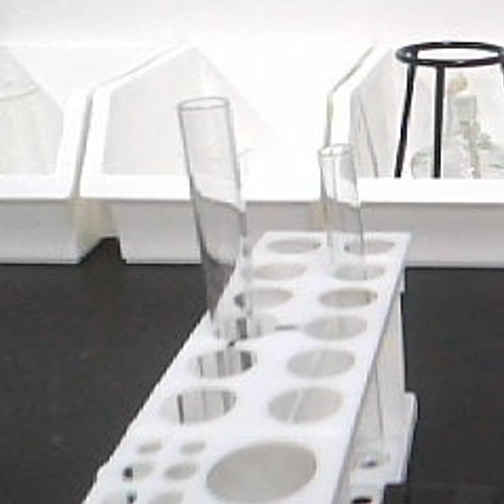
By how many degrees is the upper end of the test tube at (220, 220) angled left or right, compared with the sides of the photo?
Left by 8°

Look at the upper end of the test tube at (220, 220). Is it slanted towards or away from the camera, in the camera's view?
Towards the camera

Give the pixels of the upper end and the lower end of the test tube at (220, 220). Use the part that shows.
(202, 97) and (236, 340)

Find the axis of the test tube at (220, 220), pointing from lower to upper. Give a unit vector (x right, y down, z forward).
x=-0.12, y=-0.96, z=-0.26

